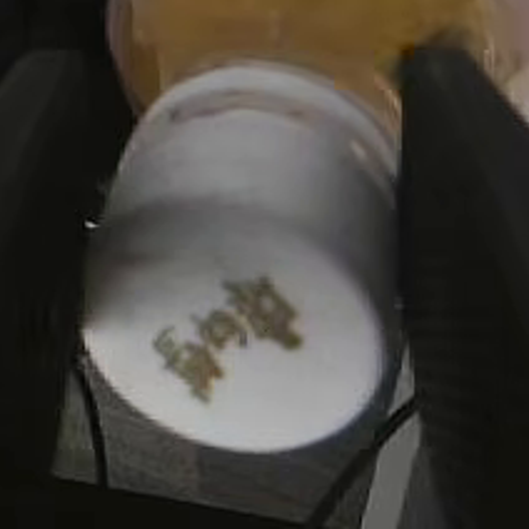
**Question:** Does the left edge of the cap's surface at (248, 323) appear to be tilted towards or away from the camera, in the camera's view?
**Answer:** Away.

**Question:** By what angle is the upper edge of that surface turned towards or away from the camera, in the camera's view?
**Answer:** Towards by 37 degrees.

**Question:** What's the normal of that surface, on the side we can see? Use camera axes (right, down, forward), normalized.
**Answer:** [-0.18, 0.56, -0.81]

